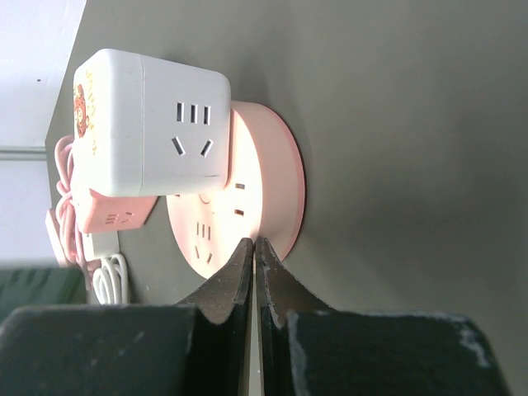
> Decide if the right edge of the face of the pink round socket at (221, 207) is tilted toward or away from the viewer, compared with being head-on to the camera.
Toward the viewer
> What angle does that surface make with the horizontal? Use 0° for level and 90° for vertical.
1 degree
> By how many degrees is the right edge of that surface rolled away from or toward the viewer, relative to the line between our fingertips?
Toward the viewer by 50 degrees
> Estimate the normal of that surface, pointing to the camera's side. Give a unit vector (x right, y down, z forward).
x=-0.76, y=0.05, z=-0.65
